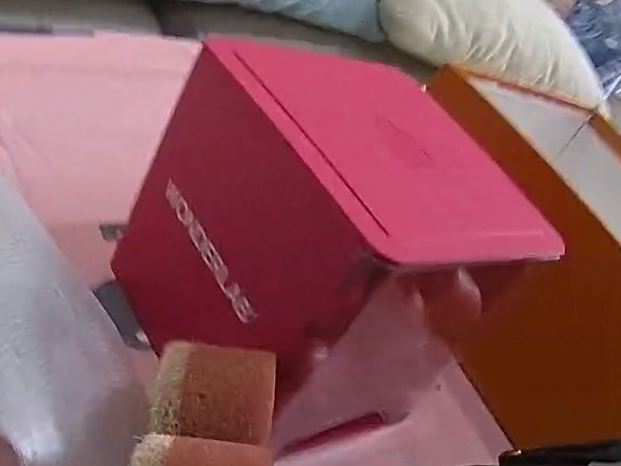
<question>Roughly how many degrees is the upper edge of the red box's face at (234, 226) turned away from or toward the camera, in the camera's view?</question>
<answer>toward by 4 degrees</answer>
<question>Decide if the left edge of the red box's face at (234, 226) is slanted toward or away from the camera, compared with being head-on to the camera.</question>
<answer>away</answer>
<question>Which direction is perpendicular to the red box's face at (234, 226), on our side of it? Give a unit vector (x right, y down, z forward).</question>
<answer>x=-0.73, y=0.04, z=-0.68</answer>
